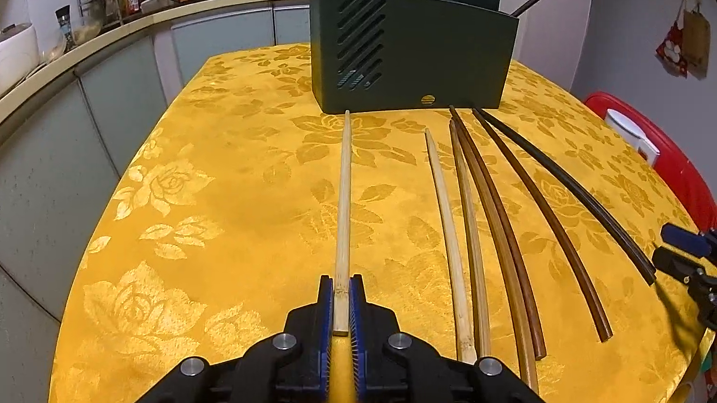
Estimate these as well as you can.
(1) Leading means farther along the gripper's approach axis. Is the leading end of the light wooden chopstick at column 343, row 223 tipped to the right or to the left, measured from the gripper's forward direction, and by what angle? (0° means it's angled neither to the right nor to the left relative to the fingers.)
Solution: 3 degrees right.
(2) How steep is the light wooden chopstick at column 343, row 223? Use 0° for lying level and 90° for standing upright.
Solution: 1 degree.
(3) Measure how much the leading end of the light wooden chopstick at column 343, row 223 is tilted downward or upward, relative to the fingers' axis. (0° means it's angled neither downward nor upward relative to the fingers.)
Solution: 29 degrees up.
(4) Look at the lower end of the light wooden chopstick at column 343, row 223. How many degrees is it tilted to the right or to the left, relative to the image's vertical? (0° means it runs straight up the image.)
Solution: 2 degrees left.
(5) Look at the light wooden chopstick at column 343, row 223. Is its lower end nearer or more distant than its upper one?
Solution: Nearer.
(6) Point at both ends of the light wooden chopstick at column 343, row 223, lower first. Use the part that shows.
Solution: column 339, row 335 and column 347, row 110
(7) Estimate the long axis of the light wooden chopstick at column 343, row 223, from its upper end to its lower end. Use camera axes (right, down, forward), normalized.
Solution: [0.01, 0.67, -0.74]
